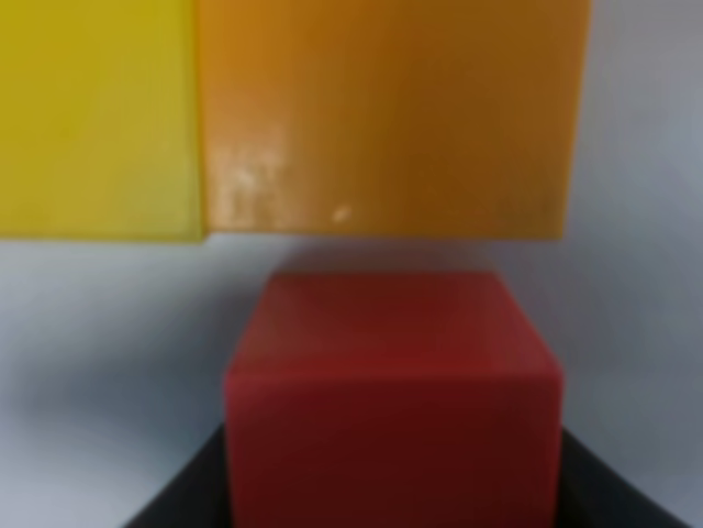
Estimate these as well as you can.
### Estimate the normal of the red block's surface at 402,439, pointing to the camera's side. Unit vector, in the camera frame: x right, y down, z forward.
x=0.01, y=0.28, z=-0.96

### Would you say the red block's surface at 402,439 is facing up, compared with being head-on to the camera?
no

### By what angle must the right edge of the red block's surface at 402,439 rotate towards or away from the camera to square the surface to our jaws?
turn it 1° away from the camera

